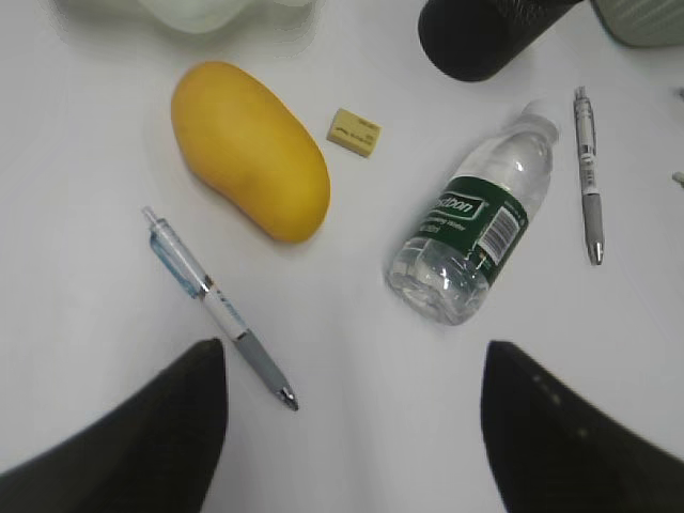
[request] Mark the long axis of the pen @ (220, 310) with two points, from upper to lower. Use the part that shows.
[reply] (140, 210) and (298, 408)
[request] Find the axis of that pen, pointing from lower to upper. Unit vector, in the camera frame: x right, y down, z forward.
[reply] [-0.62, -0.78, -0.04]
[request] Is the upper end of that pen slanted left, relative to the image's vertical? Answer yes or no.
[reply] yes
